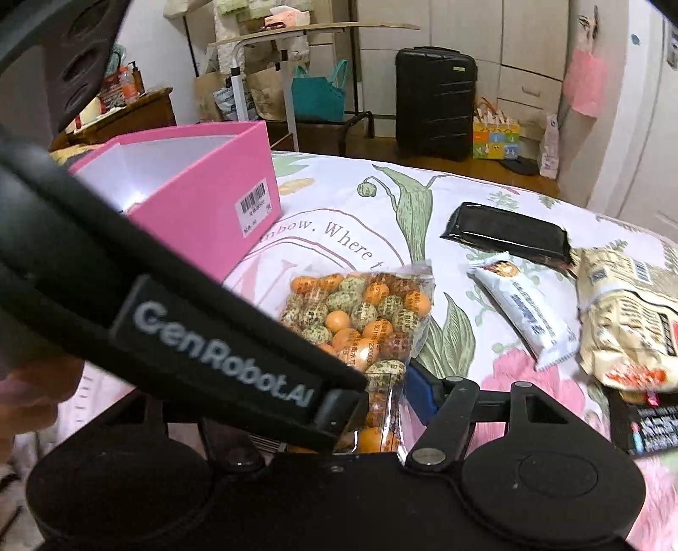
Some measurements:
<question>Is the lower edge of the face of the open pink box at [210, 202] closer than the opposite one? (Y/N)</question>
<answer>N</answer>
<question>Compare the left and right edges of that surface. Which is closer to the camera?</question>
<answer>left</answer>
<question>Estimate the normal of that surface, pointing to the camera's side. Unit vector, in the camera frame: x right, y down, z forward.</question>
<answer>(0.91, 0.25, -0.32)</answer>
